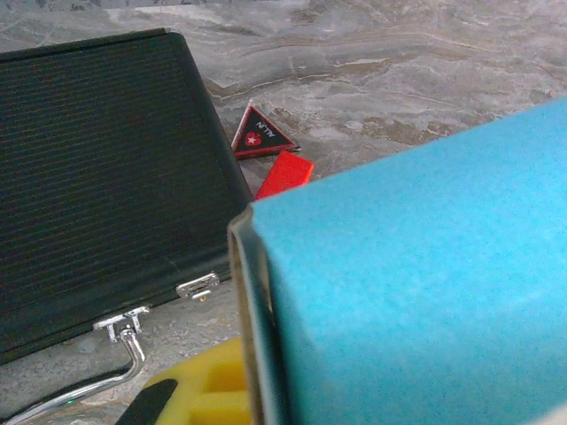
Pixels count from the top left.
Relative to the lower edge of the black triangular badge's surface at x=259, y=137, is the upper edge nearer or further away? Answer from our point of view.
further away
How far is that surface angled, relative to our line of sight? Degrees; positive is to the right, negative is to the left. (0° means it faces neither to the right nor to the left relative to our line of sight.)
6
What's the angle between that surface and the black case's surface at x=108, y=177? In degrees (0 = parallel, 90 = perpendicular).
2°
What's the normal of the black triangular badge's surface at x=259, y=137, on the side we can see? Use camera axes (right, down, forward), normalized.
x=0.14, y=-0.42, z=-0.90
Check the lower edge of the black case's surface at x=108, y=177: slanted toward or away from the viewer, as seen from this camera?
toward
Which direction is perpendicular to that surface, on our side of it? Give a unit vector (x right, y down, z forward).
x=0.13, y=-0.39, z=-0.91
